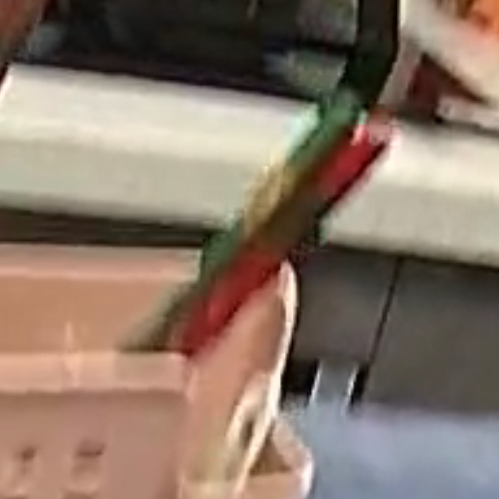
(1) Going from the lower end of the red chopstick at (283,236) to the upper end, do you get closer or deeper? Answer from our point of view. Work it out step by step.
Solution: Ends: upper (390,119); lower (177,354)
Axis, lower to upper (right, down, forward): [0.65, -0.73, -0.21]
Result: closer
